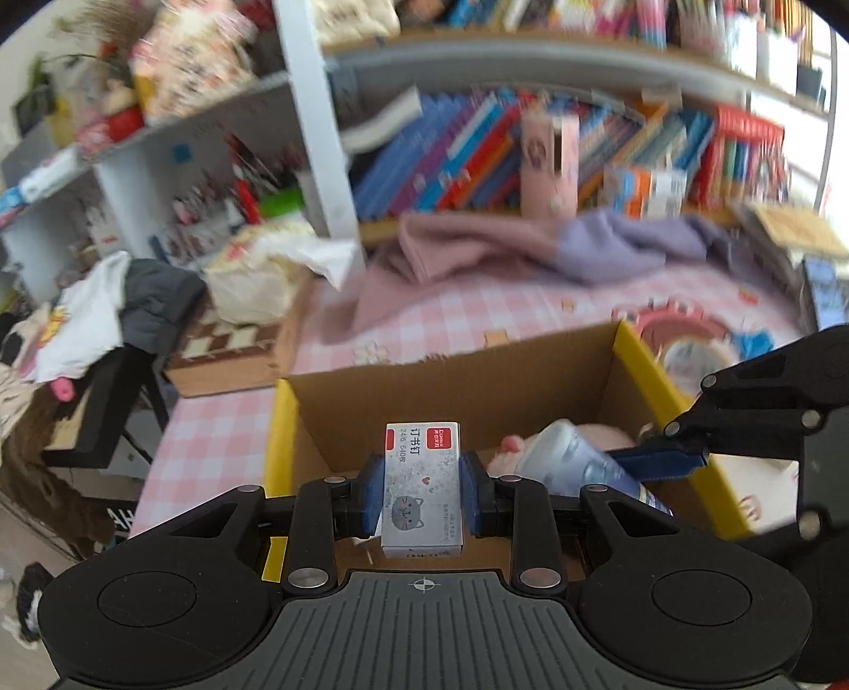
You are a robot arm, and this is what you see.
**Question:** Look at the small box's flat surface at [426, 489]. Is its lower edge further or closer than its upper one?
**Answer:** closer

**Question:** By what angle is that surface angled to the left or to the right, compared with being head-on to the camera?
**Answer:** left by 6 degrees

